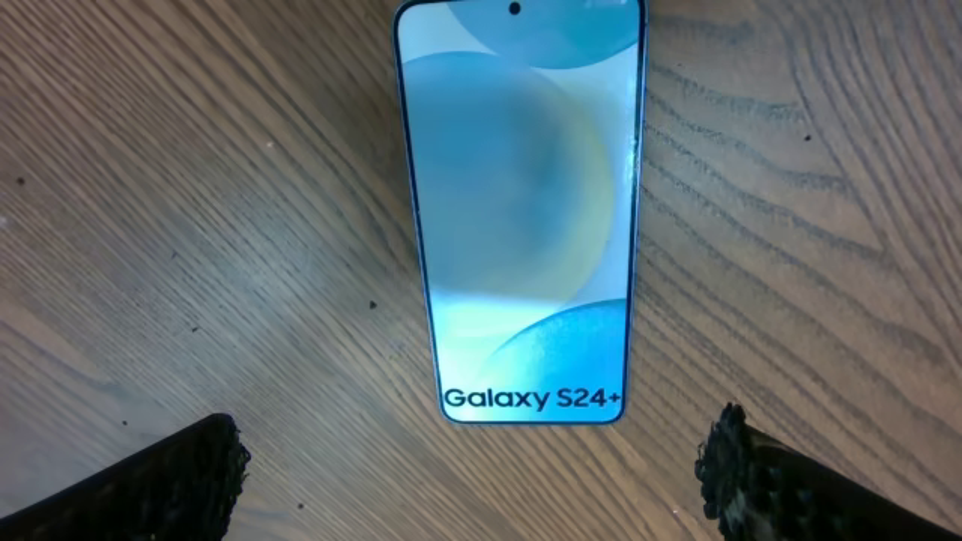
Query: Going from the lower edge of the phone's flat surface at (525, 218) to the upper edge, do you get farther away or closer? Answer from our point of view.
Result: closer
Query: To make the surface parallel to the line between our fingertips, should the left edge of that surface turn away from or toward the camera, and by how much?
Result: turn it 6 deg toward the camera
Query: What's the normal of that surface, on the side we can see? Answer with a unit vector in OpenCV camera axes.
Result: [-0.12, 0.40, -0.91]
